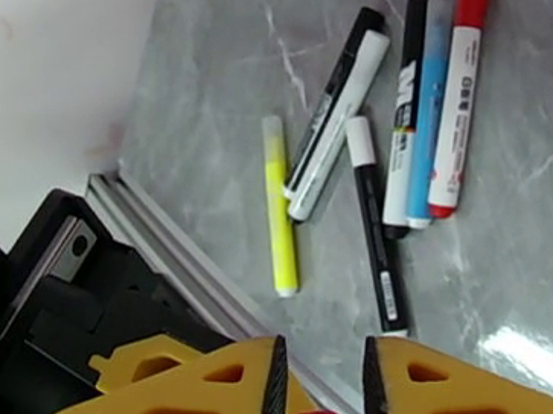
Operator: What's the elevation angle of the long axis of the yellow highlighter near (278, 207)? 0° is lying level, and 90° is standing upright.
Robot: 1 degree
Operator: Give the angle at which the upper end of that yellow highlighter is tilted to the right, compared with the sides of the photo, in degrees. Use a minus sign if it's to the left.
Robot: -5
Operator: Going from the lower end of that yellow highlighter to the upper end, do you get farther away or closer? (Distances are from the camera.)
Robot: Farther away
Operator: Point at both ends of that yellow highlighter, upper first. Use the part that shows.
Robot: (271, 116) and (287, 297)
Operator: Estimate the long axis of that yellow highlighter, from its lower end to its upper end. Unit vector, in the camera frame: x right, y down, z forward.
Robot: x=-0.08, y=-0.98, z=0.17
